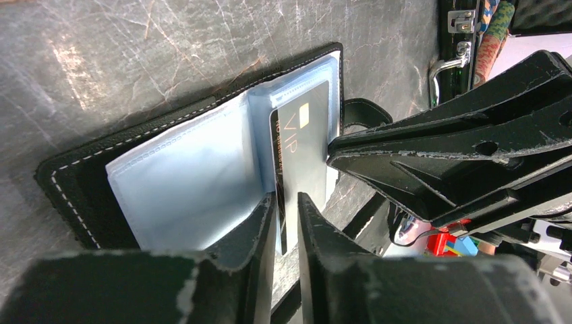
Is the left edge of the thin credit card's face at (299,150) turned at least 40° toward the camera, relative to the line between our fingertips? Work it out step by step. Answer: Normal (right, down, forward): x=0.82, y=0.25, z=-0.51
Line between the fingertips: x=1.00, y=0.00, z=-0.01
Result: Yes
